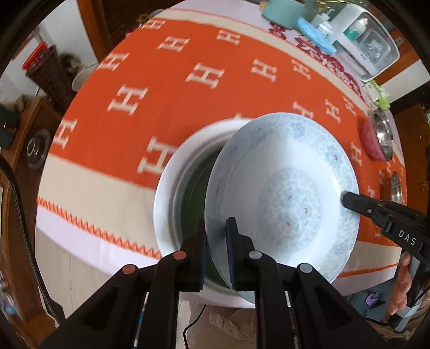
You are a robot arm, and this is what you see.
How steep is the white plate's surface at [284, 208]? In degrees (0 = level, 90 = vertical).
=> 2 degrees
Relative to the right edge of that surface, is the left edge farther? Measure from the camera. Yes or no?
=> No
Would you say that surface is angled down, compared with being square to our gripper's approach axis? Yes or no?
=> No
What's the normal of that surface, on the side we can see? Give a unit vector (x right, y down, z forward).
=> x=0.18, y=-0.18, z=-0.97
